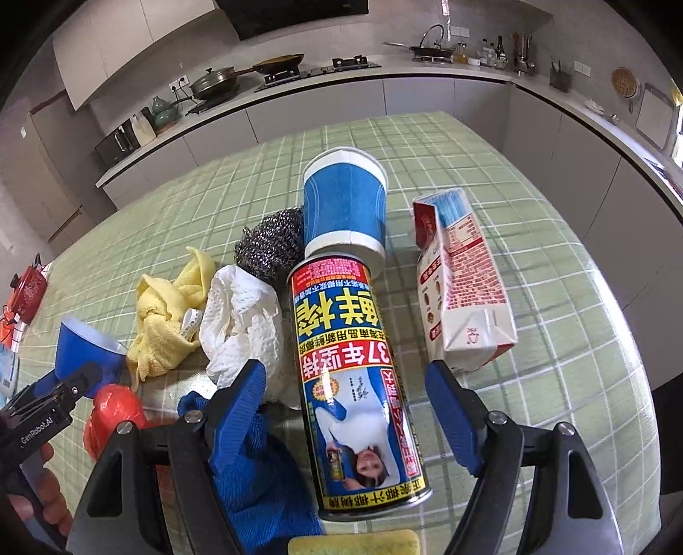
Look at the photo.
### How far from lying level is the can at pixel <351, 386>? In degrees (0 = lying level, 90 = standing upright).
0 degrees

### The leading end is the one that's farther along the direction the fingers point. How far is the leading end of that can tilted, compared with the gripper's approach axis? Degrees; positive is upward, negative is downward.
41

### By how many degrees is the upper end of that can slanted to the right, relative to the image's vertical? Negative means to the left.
-11

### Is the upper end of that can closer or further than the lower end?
further

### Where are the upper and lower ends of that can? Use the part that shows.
<327, 253> and <377, 516>

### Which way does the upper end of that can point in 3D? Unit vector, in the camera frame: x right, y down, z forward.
[-0.16, -0.78, 0.61]

